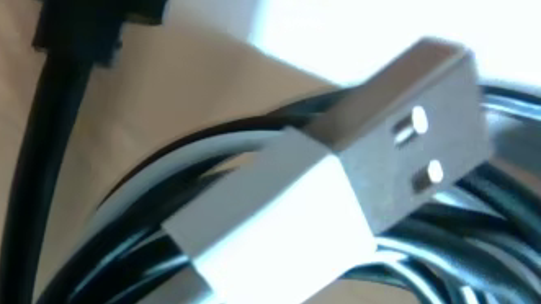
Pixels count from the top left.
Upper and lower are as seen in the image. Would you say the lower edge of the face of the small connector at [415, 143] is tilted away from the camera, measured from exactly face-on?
yes
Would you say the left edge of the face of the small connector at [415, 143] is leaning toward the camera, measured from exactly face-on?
yes
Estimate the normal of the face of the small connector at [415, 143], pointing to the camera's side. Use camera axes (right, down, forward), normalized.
[0.61, 0.19, -0.77]
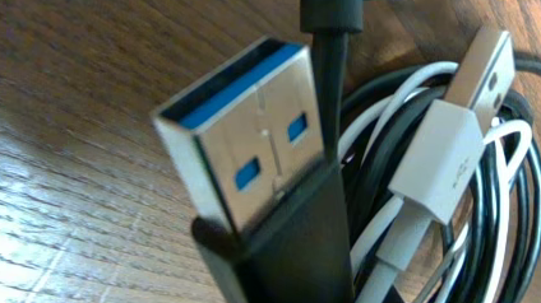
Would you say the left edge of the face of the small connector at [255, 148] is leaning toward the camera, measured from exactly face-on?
yes
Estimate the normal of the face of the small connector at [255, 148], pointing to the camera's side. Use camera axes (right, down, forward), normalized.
[0.64, 0.28, -0.71]
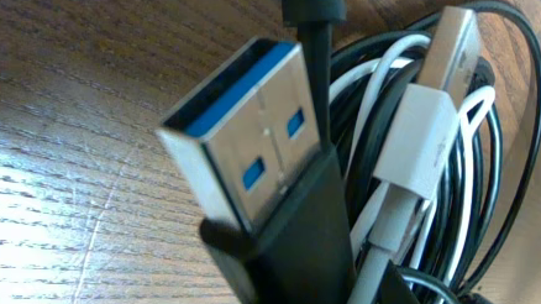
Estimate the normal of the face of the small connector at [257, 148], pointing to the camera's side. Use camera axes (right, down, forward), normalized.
[0.72, 0.23, -0.66]
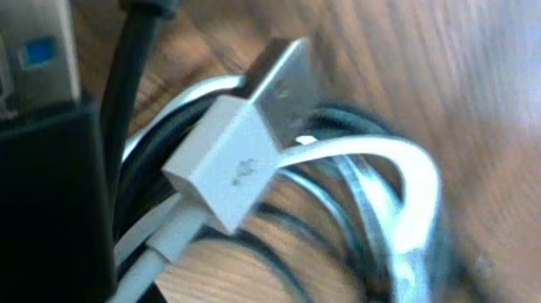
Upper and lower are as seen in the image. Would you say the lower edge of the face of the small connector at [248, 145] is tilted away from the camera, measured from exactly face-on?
yes
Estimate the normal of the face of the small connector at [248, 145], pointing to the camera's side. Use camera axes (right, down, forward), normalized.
[0.80, 0.14, -0.58]
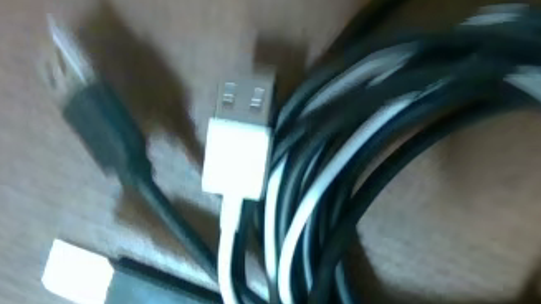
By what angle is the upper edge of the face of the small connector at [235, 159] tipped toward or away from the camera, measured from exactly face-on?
toward the camera by 4°
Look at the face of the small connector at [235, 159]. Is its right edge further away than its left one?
no
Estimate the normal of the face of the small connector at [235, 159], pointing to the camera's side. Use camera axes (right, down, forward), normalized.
[-0.18, 0.05, -0.98]
